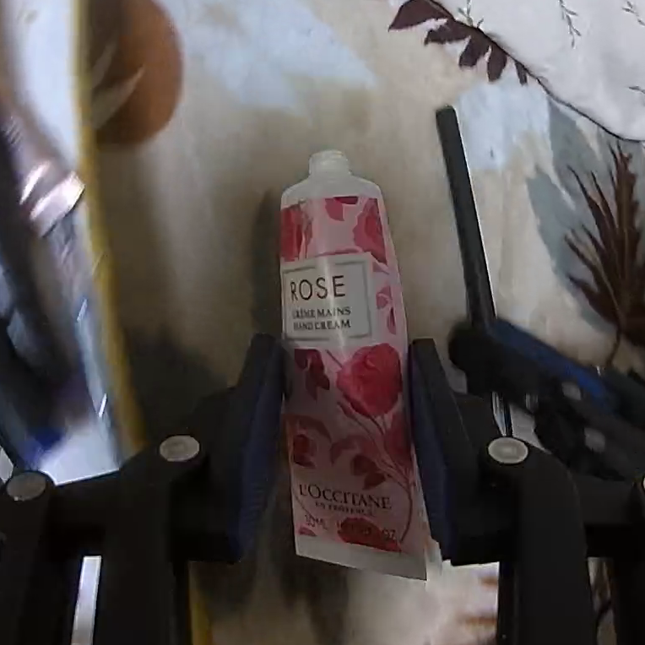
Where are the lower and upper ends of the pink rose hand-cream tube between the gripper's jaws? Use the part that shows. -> 362,587 and 329,149
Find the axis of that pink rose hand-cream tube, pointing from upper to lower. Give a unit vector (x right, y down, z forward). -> x=0.07, y=1.00, z=0.03
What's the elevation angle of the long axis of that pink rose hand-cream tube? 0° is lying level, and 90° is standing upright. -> 2 deg
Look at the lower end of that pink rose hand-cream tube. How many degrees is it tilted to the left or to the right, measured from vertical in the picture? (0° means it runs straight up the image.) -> 4 deg to the right
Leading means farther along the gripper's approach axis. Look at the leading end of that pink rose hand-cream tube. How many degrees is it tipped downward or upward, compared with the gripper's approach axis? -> 65 deg upward
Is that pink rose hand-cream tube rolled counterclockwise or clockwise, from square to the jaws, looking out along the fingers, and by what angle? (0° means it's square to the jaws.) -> 5 deg counterclockwise
